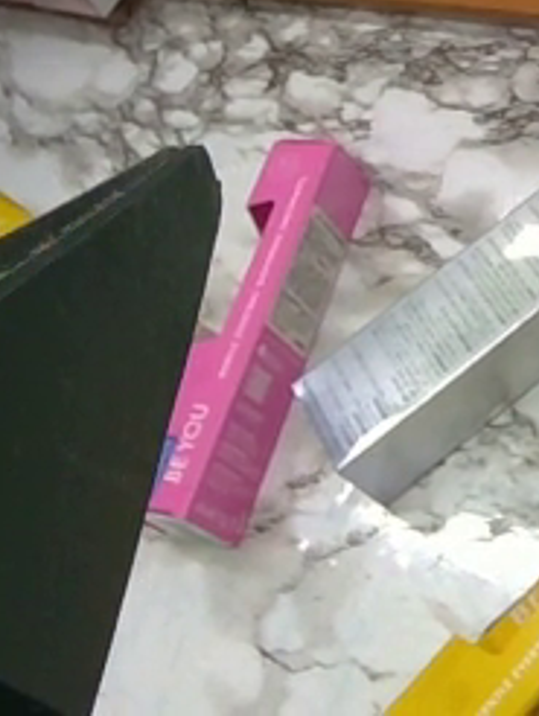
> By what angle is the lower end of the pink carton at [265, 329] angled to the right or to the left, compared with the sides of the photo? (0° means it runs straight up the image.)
21 deg left
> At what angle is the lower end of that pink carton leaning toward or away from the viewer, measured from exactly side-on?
17 deg toward
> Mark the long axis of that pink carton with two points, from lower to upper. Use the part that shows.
[188, 533] and [334, 145]
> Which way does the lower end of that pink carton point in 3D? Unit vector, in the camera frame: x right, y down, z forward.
[-0.31, 0.91, -0.27]
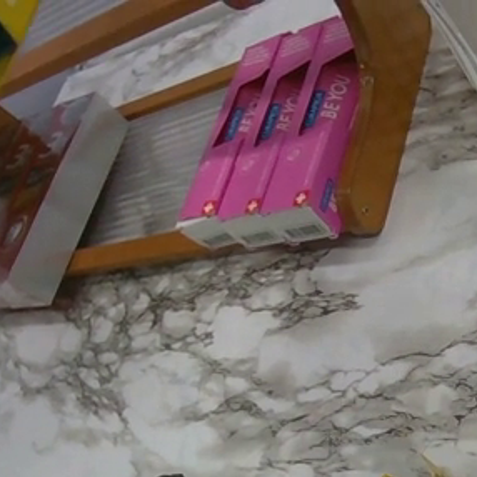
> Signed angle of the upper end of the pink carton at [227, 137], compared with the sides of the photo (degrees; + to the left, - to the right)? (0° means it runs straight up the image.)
-21
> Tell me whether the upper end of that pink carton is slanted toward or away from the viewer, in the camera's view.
away
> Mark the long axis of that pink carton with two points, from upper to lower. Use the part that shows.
[269, 28] and [188, 238]
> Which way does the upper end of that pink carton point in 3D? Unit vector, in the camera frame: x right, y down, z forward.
[0.30, -0.81, 0.50]
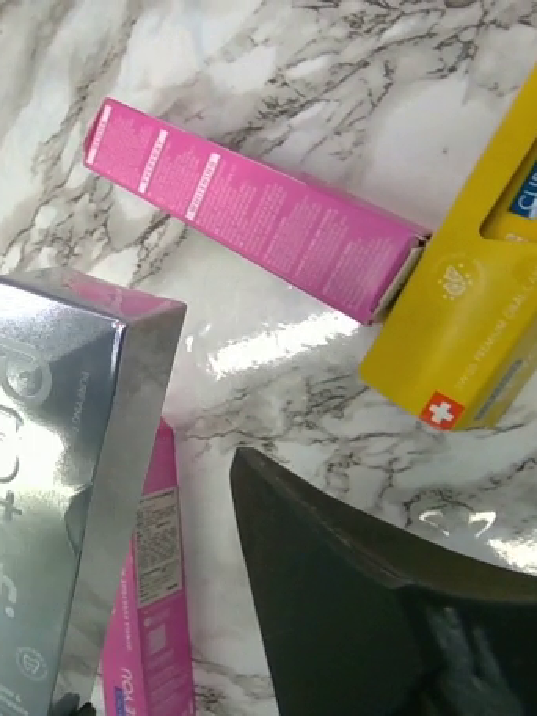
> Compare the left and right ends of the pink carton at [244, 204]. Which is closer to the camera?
right
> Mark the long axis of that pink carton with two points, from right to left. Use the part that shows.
[403, 284] and [91, 128]
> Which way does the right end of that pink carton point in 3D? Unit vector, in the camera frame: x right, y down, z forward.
[0.75, 0.52, -0.41]
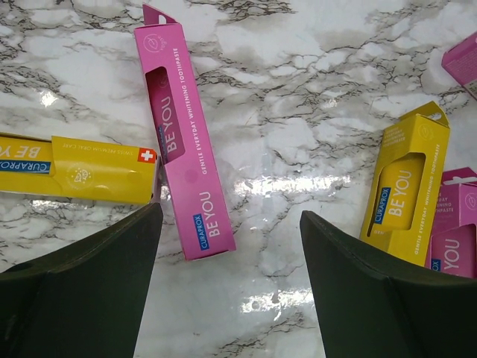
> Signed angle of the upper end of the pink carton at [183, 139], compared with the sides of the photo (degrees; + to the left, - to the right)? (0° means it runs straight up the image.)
13
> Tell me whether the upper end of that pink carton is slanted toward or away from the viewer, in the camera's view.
away
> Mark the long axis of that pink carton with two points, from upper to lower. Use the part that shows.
[151, 3] and [211, 256]
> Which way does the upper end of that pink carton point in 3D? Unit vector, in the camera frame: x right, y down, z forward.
[-0.25, -0.96, 0.13]
